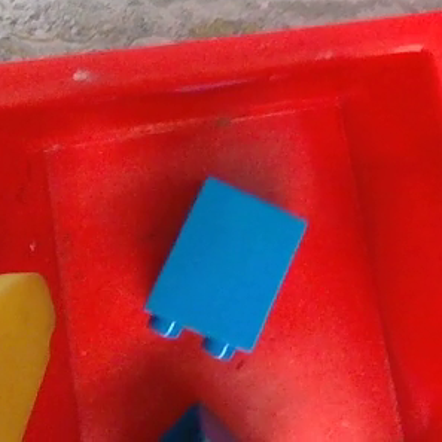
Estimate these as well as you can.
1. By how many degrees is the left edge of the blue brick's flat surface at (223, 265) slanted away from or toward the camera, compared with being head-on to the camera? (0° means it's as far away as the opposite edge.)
5° toward the camera.
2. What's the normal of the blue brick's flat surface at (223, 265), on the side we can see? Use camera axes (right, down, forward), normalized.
[0.07, 0.01, -1.00]
